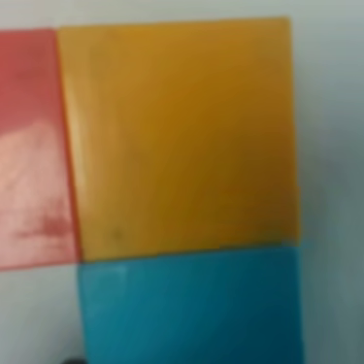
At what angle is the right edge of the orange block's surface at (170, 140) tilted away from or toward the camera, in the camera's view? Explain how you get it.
Normal (right, down, forward): x=0.06, y=0.01, z=-1.00
Result: 2 degrees away
